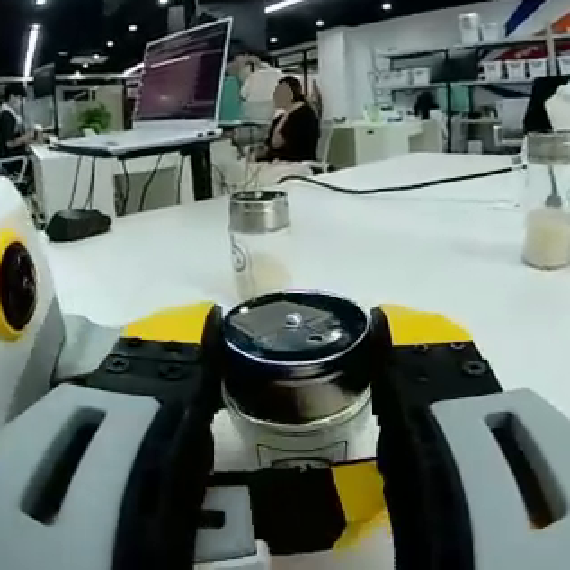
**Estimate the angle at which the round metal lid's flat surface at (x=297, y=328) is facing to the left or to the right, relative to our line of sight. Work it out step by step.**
Normal (right, down, forward): x=-0.07, y=-0.86, z=-0.51
Result: left by 5 degrees

